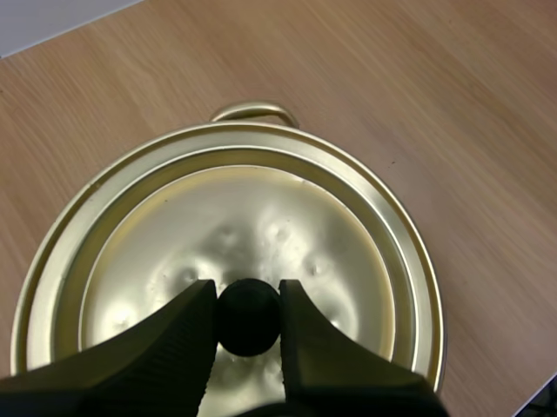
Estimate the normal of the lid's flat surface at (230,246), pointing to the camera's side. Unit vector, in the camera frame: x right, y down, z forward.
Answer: [0.10, -0.18, -0.98]
